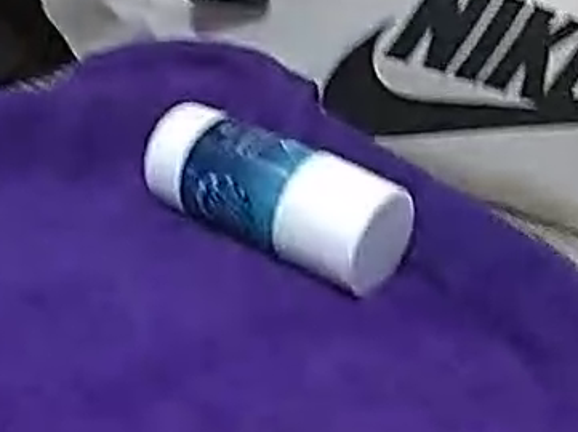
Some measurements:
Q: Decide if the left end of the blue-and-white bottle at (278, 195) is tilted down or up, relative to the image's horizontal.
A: Up
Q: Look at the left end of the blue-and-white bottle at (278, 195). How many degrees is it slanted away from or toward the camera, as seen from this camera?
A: Away by 27 deg
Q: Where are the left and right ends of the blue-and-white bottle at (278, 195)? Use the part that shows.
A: (147, 139) and (404, 259)
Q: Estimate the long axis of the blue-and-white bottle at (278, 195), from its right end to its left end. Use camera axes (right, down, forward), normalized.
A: [-0.81, -0.39, 0.43]
